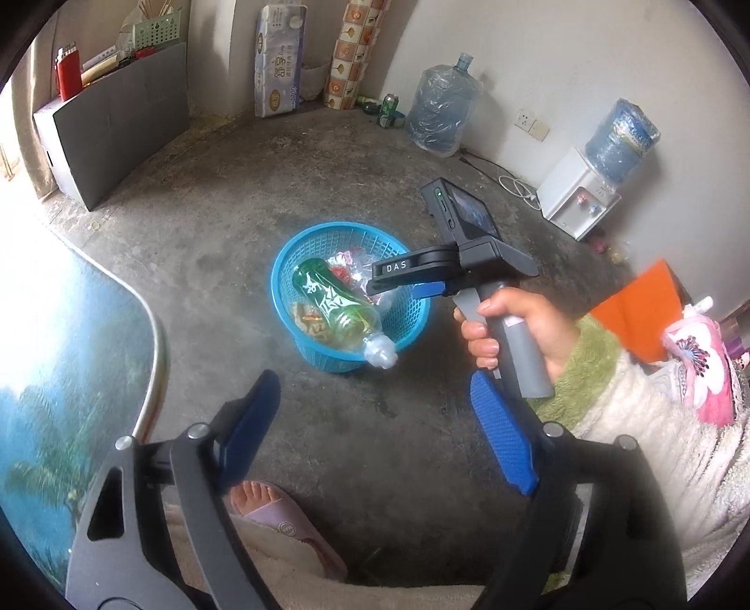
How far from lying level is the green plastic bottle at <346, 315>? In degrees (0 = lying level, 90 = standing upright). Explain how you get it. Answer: Ends: upper <301, 262>; lower <391, 367>
Axis, lower to upper (right, down, forward): [-0.61, -0.64, 0.46]
Up: [0.26, -0.46, -0.85]
Result: 15°
